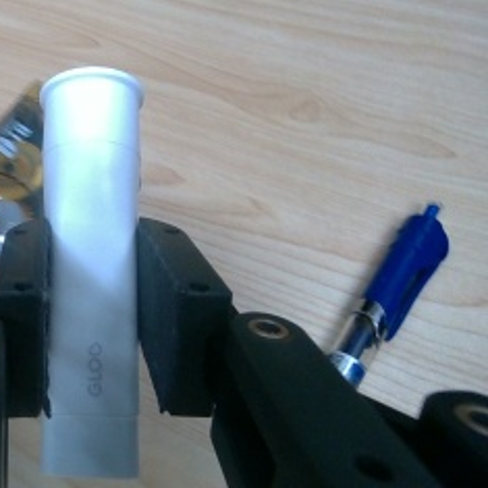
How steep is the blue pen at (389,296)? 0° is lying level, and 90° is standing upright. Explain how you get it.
Ends: upper (444,206); lower (339,378)
Axis, lower to upper (right, down, forward): x=0.50, y=-0.72, z=0.48
Up: x=0.28, y=-0.46, z=-0.84
Result: 4 degrees
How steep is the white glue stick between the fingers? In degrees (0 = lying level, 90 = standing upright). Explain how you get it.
Ends: lower (94,477); upper (88,67)
Axis, upper to lower (right, down, forward): x=0.06, y=0.99, z=-0.14
Up: x=0.28, y=-0.46, z=-0.84
Result: 18 degrees
